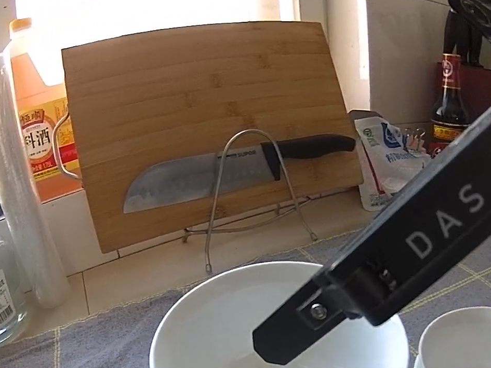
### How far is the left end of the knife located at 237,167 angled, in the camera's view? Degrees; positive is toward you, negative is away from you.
19

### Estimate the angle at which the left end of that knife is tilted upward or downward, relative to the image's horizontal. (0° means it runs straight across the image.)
downward by 15 deg

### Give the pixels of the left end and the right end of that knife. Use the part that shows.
120,203 and 355,139

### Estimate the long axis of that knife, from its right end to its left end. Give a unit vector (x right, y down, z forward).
[-0.92, 0.26, -0.31]

